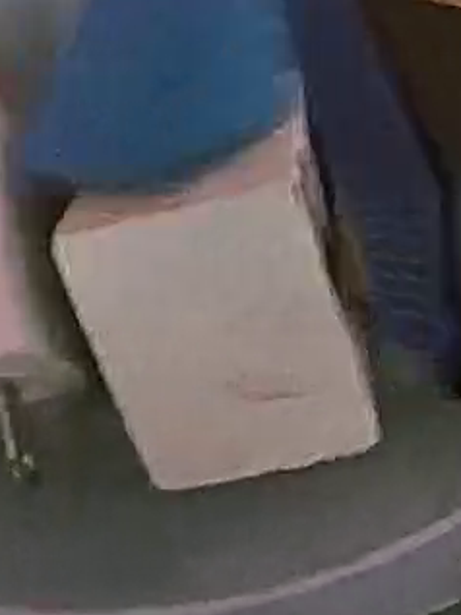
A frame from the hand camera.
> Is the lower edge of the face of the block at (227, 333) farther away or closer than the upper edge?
farther away
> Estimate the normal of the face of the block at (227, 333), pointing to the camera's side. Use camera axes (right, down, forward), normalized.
[-0.09, 0.47, -0.88]
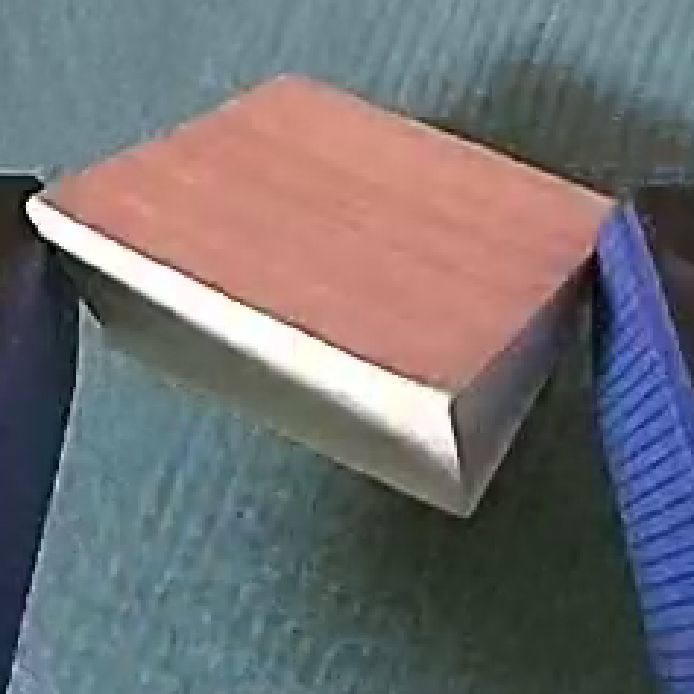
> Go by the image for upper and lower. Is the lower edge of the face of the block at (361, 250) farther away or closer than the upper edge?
closer
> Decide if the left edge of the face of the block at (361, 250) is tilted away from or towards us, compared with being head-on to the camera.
towards
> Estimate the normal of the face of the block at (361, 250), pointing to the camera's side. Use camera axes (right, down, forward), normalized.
[0.15, -0.80, -0.58]
